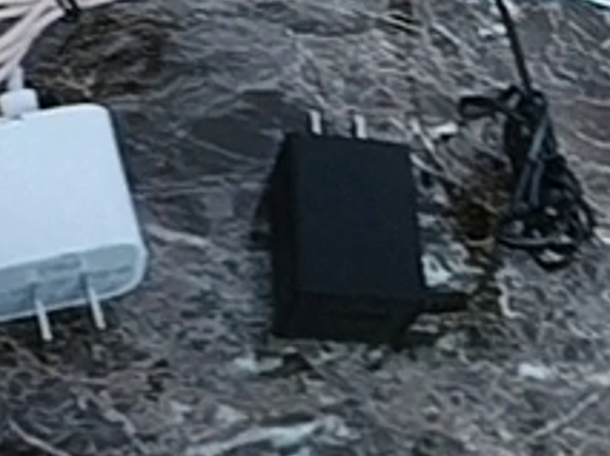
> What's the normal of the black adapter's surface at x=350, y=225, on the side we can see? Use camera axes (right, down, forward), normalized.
(0.24, -0.52, -0.82)
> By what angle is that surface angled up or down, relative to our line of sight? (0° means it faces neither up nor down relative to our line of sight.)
up by 33°
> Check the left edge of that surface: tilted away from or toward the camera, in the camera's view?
toward
